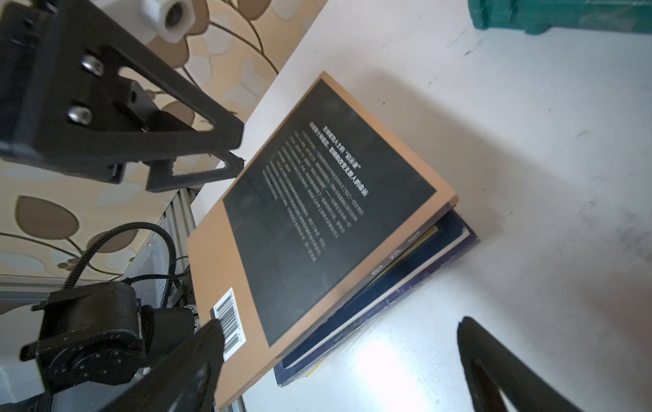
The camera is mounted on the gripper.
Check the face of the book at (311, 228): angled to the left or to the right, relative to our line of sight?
to the left
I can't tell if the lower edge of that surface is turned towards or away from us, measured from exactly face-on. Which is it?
towards us
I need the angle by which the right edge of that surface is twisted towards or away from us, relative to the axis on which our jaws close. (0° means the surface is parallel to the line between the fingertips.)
31 deg towards us
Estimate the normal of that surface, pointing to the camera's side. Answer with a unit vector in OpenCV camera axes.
x=-0.55, y=-0.28, z=-0.79
